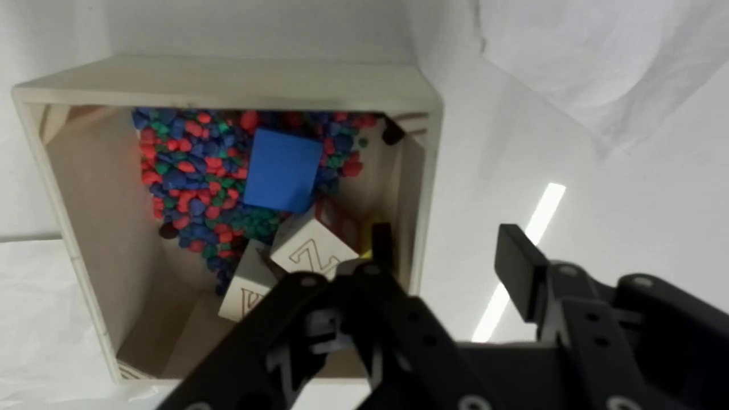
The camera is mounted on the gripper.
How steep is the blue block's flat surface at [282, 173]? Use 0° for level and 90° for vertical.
2 degrees
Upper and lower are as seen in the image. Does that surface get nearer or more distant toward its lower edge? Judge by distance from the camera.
more distant
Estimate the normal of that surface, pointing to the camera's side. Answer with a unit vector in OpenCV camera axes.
(0.04, 0.43, -0.90)
